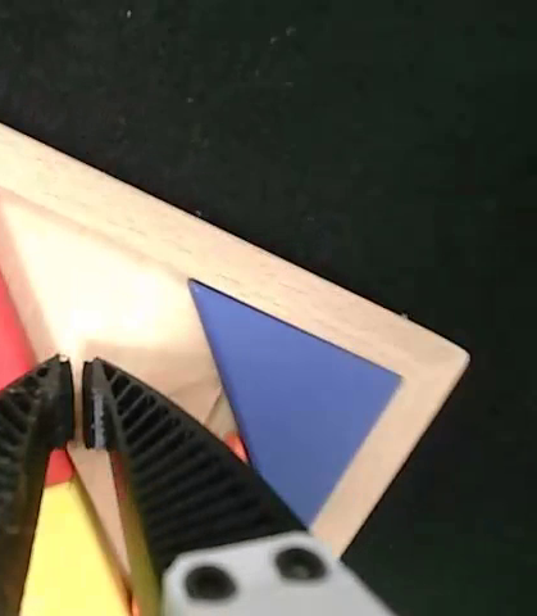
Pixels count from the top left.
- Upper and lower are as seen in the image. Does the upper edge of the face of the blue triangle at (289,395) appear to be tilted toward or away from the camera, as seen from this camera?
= Toward.
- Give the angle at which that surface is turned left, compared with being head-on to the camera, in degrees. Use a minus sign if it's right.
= -15
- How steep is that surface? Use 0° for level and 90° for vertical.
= 2 degrees.
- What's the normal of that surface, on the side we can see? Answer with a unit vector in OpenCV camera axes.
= (0.22, 0.22, -0.95)
